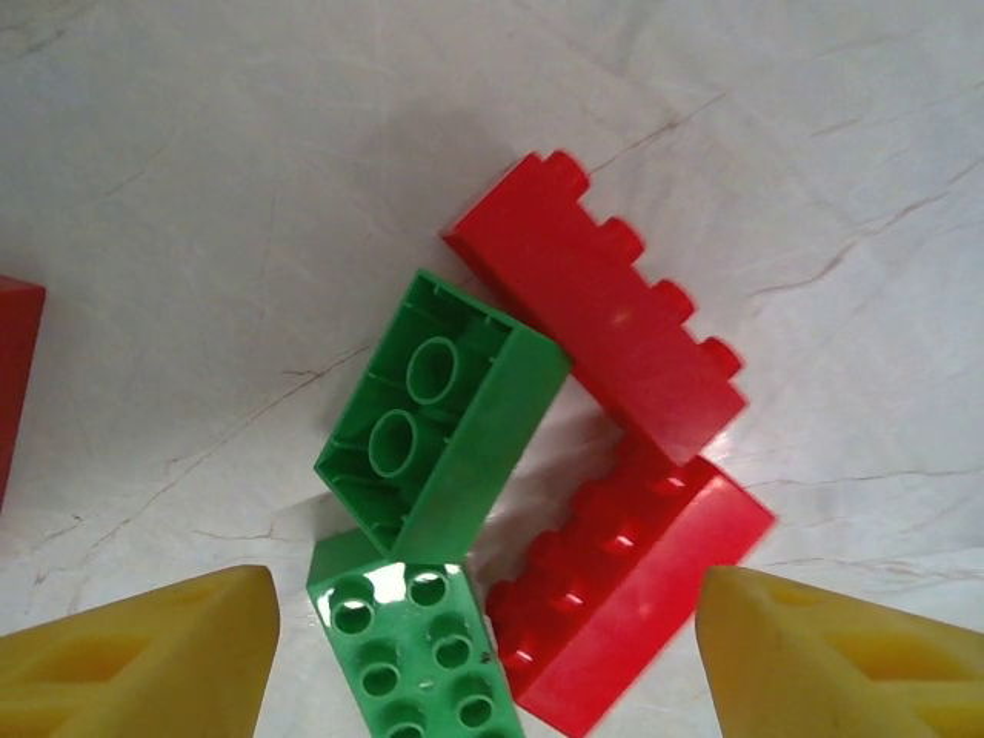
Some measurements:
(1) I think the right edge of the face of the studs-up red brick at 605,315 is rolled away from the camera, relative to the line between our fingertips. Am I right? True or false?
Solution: true
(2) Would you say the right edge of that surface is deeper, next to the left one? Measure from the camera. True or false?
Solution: true
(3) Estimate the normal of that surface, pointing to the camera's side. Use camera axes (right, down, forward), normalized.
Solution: x=0.17, y=0.20, z=-0.96
